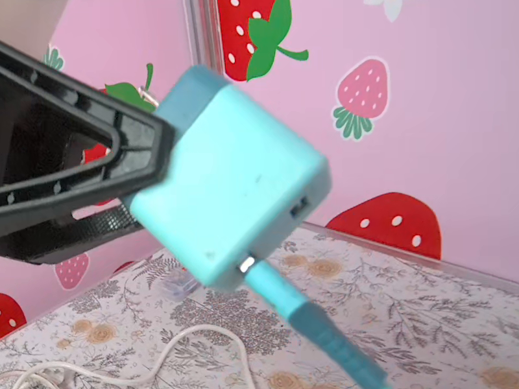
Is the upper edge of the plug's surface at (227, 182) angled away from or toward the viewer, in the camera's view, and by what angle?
16 degrees away from the viewer
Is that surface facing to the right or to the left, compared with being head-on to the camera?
To the left
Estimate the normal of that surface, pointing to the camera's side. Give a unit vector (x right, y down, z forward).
[-0.18, -0.25, -0.95]
